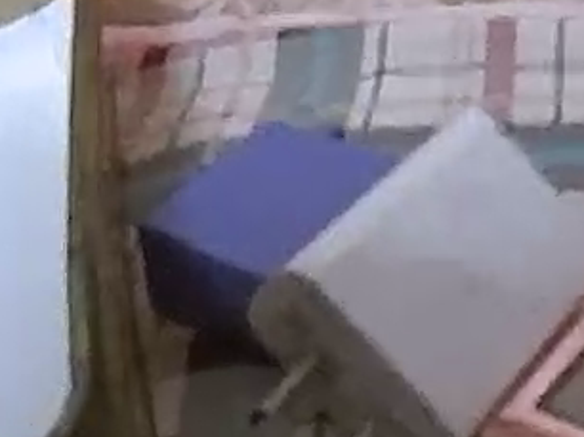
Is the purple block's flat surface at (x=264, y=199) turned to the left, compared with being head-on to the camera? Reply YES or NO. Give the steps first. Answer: Normal (right, down, forward): x=-0.12, y=-0.81, z=-0.58
Result: YES
